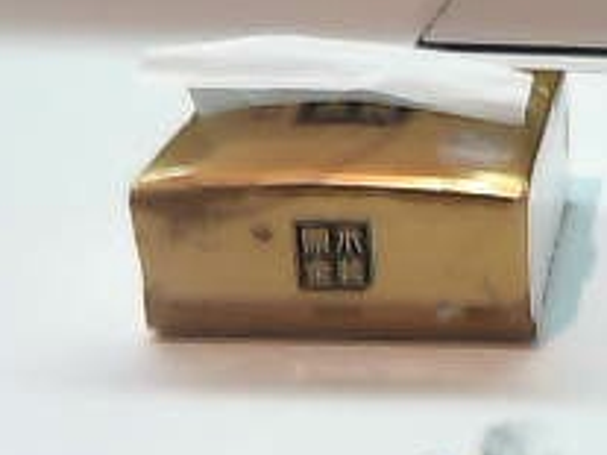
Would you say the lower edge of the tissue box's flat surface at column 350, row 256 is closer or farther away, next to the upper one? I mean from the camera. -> farther away
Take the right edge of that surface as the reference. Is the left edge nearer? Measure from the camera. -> no
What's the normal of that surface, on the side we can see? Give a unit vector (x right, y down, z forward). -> (-0.28, 0.49, -0.82)
